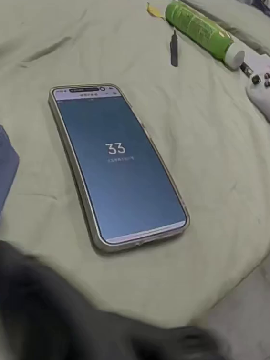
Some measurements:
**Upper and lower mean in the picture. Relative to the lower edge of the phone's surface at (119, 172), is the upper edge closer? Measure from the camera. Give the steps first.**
Normal (right, down, forward): [0.41, -0.56, -0.72]
Result: No

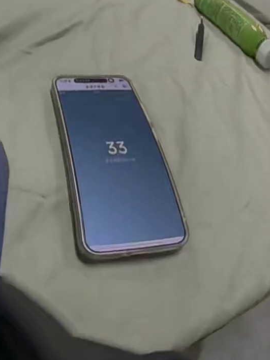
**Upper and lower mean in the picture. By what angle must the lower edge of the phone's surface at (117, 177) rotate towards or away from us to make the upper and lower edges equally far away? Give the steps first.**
Normal (right, down, forward): [0.39, -0.53, -0.76]
Result: Turn it 35 degrees away from us

